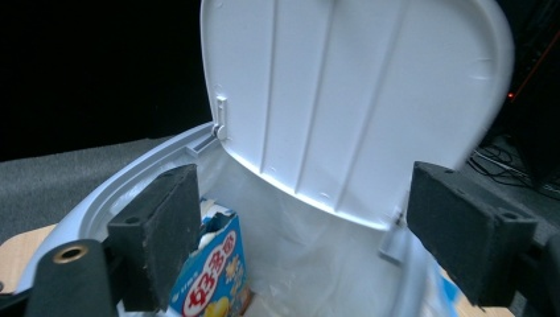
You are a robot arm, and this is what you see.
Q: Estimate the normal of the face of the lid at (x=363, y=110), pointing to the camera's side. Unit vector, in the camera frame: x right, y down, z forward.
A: (-0.49, 0.47, -0.73)
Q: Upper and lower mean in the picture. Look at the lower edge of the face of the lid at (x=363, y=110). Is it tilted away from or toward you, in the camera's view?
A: away
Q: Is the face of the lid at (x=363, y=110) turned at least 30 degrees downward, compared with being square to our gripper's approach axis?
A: no
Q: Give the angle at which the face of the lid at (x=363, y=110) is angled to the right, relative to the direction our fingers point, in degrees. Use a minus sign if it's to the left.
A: -31
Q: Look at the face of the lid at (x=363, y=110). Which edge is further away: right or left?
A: left
